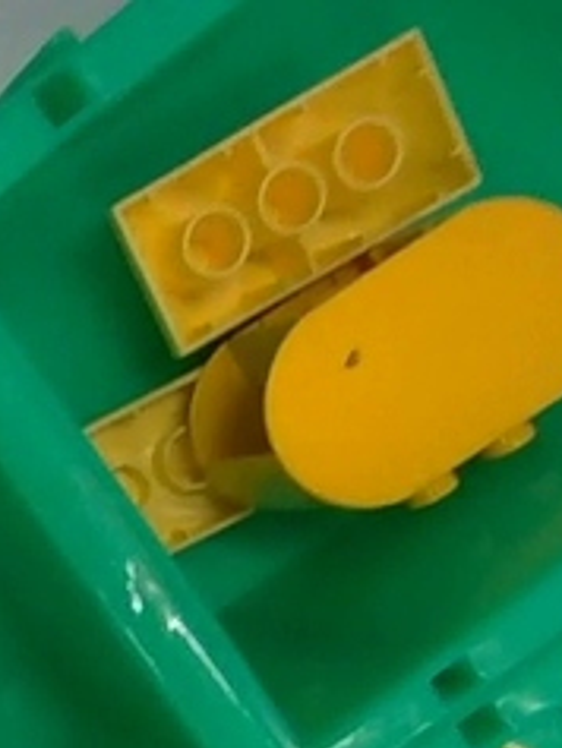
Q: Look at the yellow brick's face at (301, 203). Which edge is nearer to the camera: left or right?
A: left
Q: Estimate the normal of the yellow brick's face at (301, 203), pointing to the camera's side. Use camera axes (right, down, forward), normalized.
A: (0.45, -0.12, -0.88)
